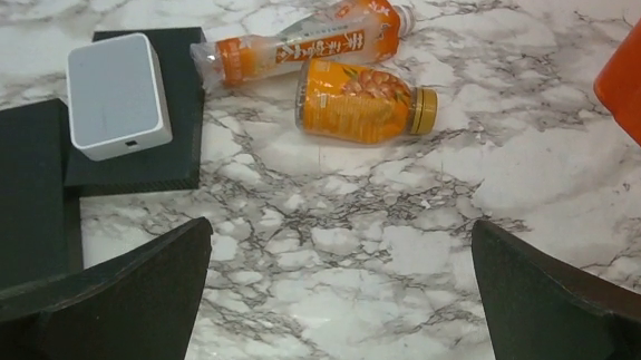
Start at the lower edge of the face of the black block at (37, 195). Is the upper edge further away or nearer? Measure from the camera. Further away
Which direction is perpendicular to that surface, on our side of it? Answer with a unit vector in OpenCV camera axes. [-0.03, -0.37, -0.93]
